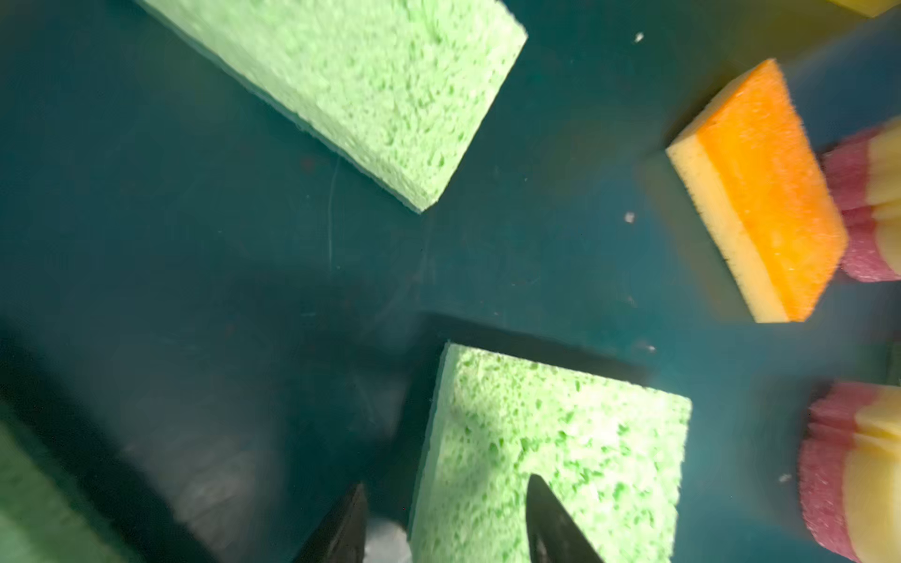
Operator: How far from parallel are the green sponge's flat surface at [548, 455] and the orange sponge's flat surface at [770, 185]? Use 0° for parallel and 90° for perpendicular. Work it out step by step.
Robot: Normal (right, down, forward): [0.32, -0.11, -0.94]
Other normal: [0.32, -0.09, -0.94]
Result: 1 degree
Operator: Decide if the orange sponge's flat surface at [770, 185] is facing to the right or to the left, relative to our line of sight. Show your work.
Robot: Normal (right, down, forward): [0.32, -0.09, -0.94]
Result: right
